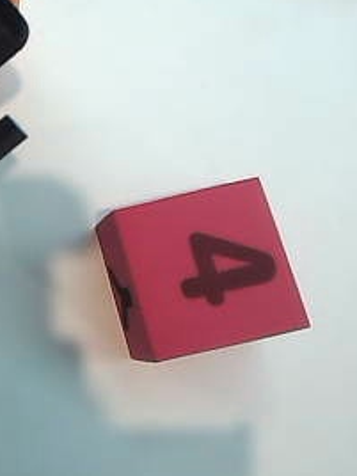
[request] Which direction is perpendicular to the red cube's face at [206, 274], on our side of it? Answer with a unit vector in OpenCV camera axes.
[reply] x=0.22, y=-0.13, z=-0.97
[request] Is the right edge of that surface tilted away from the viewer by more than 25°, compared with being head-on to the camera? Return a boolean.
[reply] False
